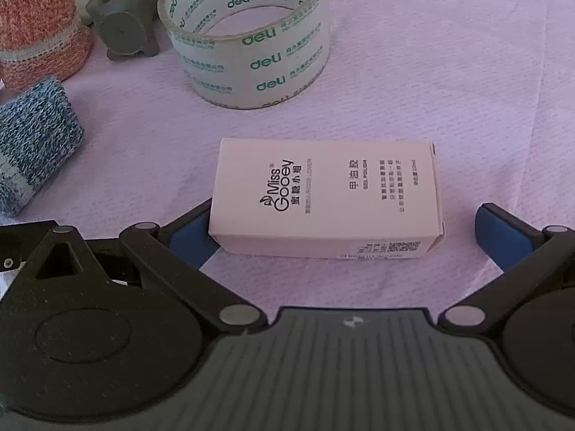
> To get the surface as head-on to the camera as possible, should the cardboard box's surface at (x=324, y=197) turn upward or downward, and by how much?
Turn it 21° downward
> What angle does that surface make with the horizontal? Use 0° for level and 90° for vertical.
0°
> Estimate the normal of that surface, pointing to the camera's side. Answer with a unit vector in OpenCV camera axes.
x=-0.13, y=-0.32, z=-0.94
